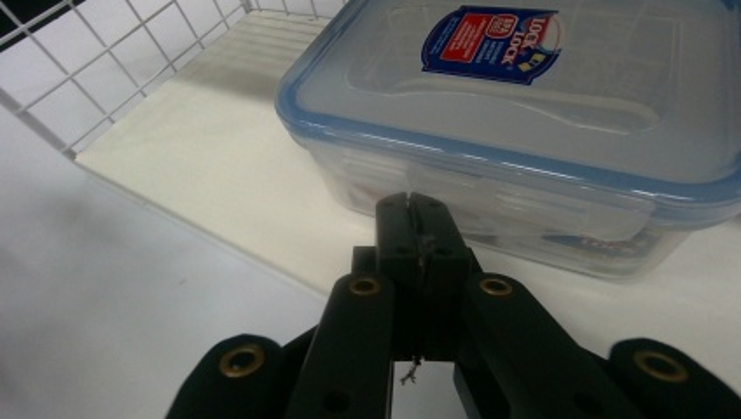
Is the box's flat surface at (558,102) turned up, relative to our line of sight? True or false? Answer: True
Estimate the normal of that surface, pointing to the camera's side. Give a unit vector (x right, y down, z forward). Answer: [-0.19, -0.52, -0.83]
